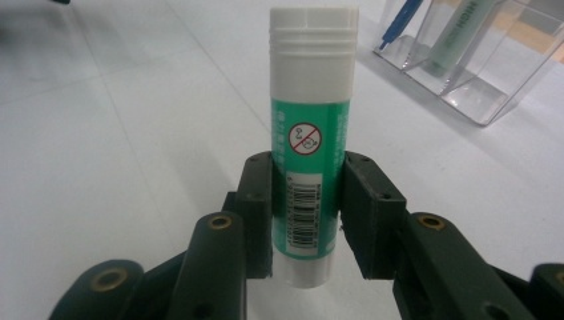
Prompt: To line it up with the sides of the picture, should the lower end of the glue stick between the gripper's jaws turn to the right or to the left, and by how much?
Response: turn it to the right by 4°

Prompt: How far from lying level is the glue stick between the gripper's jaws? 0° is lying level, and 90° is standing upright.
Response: 58°

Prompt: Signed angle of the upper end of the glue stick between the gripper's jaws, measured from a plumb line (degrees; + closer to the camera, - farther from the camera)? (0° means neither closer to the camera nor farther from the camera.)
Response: -31

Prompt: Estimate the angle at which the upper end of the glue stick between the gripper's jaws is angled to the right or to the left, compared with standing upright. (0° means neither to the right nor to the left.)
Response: to the left by 8°

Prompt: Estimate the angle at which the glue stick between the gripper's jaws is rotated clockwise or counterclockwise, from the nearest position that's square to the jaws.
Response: clockwise by 1°

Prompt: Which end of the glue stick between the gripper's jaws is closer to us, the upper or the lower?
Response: the upper end

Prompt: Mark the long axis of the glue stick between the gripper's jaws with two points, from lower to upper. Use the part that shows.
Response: (299, 287) and (317, 6)

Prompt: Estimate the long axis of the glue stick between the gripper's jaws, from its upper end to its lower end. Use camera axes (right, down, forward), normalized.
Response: [-0.03, 0.93, 0.37]

